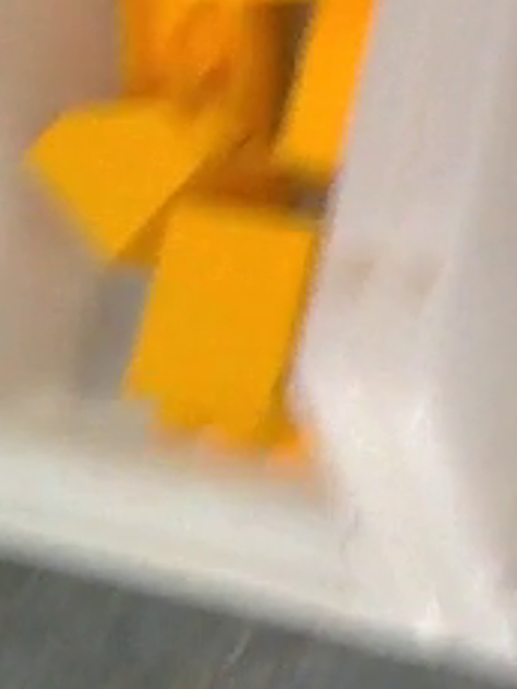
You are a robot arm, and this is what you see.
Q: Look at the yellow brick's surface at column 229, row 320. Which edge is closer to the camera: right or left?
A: right
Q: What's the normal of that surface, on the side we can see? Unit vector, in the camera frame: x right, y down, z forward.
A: x=-0.57, y=-0.11, z=-0.81
